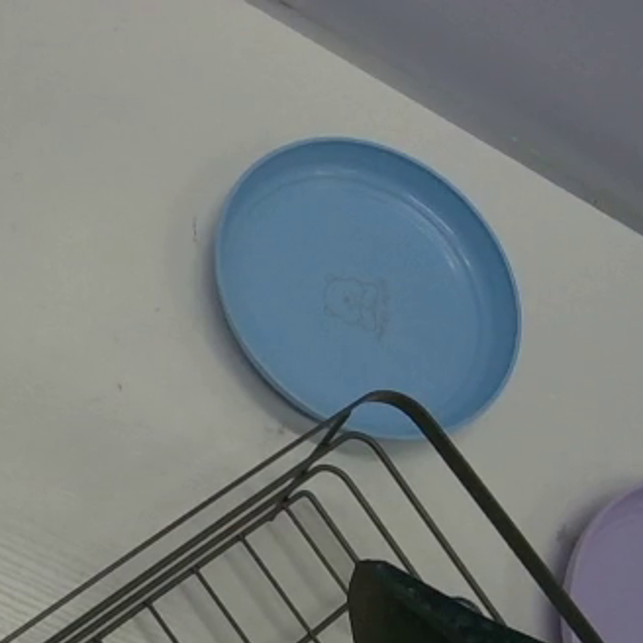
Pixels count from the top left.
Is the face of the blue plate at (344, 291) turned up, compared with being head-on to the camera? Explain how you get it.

Normal (right, down, forward): x=0.40, y=-0.44, z=-0.80
Result: Yep.

